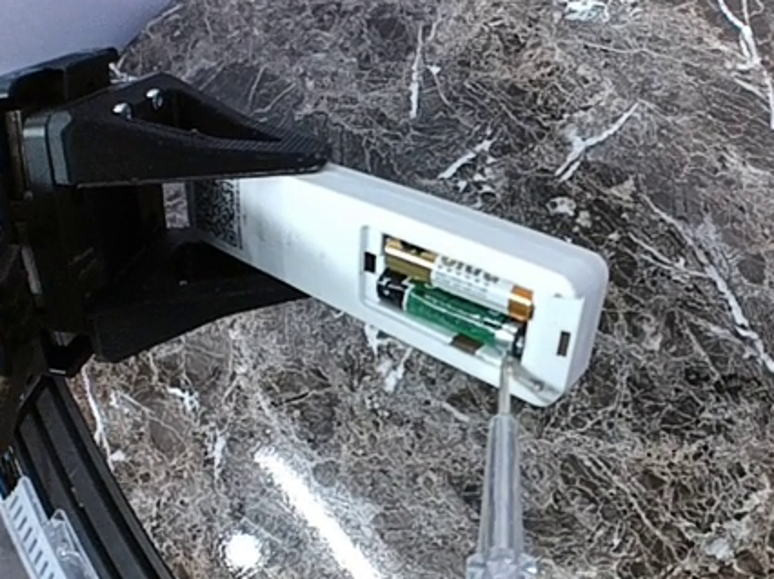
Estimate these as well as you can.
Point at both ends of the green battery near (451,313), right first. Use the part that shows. (525,343) and (376,283)
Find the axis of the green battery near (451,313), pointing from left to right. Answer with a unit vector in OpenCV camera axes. (0.78, 0.32, -0.53)
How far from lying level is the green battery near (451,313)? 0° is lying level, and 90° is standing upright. 3 deg
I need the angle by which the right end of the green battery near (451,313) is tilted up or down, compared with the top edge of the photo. down by 22 deg
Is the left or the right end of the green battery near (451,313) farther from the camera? left
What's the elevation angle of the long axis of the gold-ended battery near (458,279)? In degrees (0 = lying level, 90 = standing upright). 5 deg
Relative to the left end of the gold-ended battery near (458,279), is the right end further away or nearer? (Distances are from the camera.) nearer
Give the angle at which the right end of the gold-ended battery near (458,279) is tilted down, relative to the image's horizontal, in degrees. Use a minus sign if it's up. 21
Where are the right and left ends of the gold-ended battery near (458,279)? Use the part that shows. (534,308) and (382,250)
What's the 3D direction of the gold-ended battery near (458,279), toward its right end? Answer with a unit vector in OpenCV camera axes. (0.76, 0.32, -0.57)
